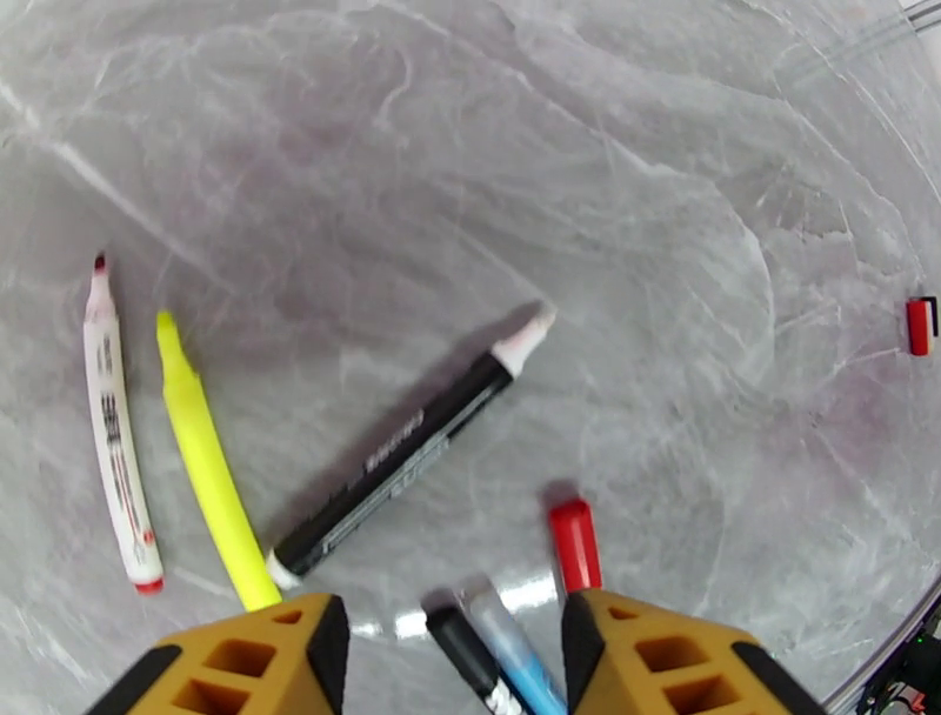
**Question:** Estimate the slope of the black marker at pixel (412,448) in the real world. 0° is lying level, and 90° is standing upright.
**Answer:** 3°.

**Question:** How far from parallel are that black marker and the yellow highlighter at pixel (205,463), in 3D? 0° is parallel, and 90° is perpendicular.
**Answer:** 64°.

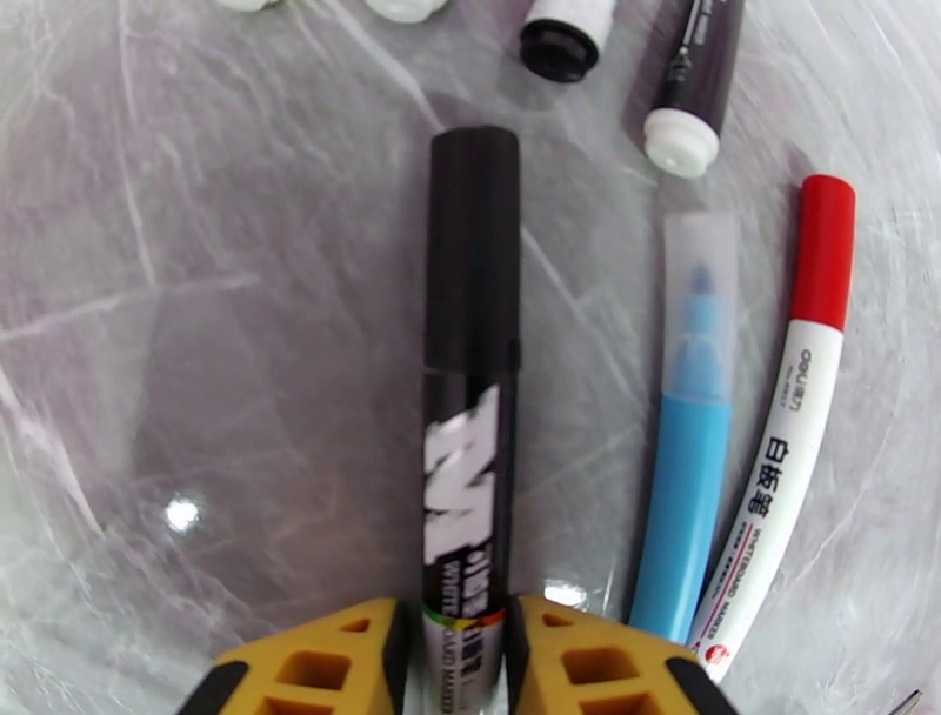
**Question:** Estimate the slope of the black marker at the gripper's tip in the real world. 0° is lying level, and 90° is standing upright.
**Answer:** 1°.

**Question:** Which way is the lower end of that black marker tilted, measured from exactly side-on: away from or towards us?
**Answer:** Away.

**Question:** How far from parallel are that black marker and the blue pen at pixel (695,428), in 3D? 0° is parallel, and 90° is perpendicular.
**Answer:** 0°.

